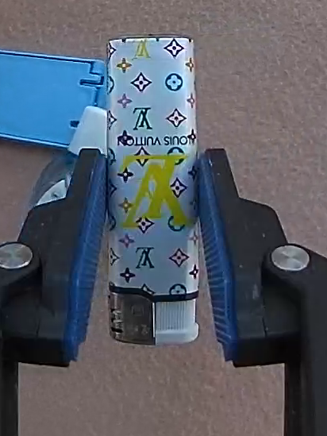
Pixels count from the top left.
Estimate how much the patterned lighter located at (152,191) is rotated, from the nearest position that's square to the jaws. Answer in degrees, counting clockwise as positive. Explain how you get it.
Ends: upper (151,37); lower (154,345)
Axis, lower to upper (right, down, forward): (-0.01, -1.00, -0.10)
Fingers: (-0.03, -0.59, 0.81)
Result: -1
